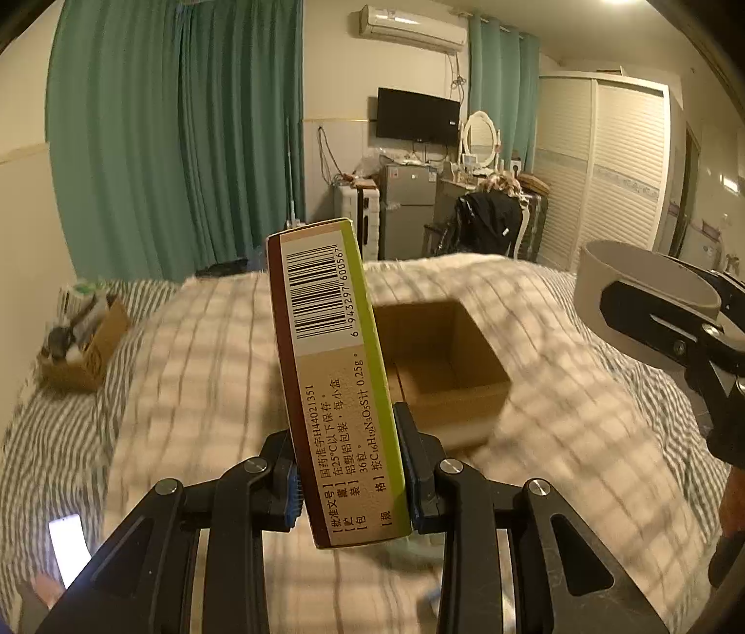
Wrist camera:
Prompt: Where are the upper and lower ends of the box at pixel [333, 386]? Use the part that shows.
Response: [306, 224] and [366, 545]

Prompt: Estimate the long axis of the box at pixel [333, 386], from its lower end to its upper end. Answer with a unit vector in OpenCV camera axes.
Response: (-0.20, -0.94, 0.26)

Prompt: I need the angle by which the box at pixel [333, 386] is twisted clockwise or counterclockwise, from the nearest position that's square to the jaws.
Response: counterclockwise by 12°

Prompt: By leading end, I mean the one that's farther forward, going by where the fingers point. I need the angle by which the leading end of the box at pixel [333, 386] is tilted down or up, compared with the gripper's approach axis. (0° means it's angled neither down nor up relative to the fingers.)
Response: up by 62°

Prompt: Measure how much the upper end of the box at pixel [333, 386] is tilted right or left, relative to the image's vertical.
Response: left by 11°

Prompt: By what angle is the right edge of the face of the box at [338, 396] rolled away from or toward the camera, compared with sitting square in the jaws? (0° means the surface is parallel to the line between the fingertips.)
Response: toward the camera by 6°

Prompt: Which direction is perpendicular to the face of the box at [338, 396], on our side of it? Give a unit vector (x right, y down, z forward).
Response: (-0.02, -0.26, -0.96)

